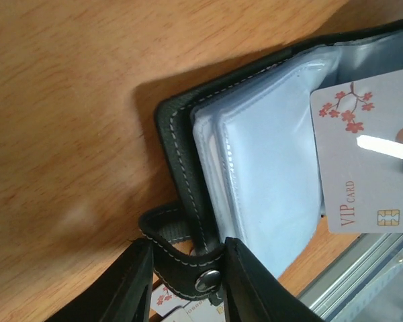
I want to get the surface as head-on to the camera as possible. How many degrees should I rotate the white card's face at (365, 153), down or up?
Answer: turn it up by 34 deg
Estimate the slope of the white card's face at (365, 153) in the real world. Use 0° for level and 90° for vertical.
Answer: 42 deg
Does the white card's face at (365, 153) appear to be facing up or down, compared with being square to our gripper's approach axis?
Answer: down
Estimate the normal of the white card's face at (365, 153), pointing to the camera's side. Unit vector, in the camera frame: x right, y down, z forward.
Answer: [-0.19, 0.57, -0.80]
